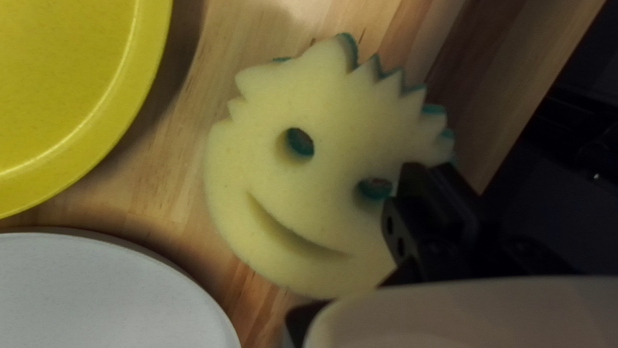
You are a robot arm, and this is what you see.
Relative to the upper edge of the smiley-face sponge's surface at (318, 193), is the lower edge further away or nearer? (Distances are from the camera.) Further away.
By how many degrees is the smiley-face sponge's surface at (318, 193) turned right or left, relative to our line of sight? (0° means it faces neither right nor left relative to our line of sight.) Right by 5°.
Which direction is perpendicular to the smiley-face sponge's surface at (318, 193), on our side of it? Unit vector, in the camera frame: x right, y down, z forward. x=0.07, y=0.32, z=-0.94
